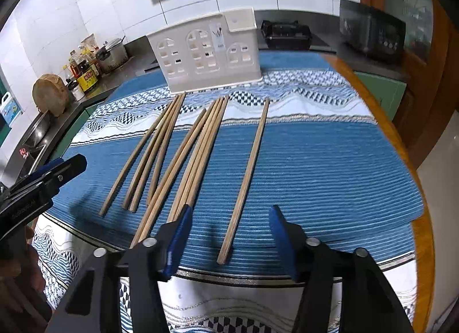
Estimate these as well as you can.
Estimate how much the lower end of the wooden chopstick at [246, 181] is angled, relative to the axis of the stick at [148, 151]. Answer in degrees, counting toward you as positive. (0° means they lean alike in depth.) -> -2
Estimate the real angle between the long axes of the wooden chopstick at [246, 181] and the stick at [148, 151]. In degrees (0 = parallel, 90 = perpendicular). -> 10°
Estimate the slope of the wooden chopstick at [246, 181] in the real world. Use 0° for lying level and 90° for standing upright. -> 1°
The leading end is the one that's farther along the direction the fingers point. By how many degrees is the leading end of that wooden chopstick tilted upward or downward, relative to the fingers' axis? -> Upward by 42°
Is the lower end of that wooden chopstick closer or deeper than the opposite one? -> Closer
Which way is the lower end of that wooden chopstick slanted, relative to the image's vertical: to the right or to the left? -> To the left
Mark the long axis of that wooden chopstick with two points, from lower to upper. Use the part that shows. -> [220, 264] and [268, 98]
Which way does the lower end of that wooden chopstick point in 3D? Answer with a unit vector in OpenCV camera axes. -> x=-0.29, y=0.81, z=-0.51
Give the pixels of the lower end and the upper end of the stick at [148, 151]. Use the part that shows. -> [124, 209] and [178, 96]
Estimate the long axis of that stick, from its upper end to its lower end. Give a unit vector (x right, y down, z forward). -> x=-0.12, y=0.82, z=-0.57
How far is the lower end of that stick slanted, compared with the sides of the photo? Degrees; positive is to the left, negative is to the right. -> 26
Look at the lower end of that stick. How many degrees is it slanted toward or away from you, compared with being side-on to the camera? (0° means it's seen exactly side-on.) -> Toward me by 36°
